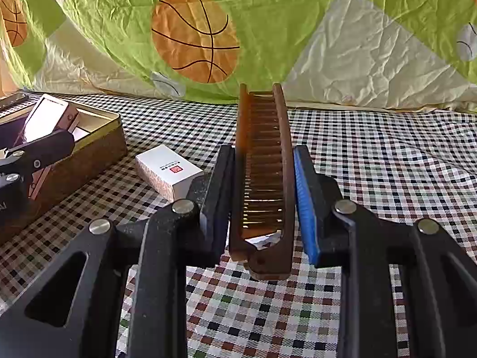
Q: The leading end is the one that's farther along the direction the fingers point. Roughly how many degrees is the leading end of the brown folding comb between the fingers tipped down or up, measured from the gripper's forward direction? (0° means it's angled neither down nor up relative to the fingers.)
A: 28 degrees up
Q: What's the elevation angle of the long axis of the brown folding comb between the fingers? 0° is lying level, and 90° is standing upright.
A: 26 degrees
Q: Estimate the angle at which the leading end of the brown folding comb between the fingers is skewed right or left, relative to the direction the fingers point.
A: 1 degree left
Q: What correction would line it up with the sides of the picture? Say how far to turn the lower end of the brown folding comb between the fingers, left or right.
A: Turn it 1 degree left
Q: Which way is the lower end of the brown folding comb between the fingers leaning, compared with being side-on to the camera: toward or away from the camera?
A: Toward
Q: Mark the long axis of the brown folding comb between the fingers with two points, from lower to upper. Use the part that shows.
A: (265, 280) and (261, 83)
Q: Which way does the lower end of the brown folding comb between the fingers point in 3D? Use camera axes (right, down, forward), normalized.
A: (-0.03, 0.89, -0.45)
